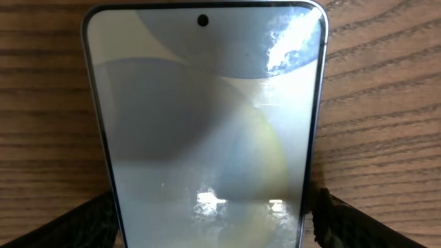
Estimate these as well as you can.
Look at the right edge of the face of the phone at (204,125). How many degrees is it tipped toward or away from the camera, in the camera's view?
4° toward.
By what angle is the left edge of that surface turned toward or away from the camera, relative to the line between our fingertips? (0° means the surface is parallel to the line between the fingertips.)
1° toward.
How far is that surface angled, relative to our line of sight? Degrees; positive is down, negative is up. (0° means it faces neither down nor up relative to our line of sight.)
18
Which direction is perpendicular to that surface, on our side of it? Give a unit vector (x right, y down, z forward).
x=0.01, y=0.31, z=-0.95
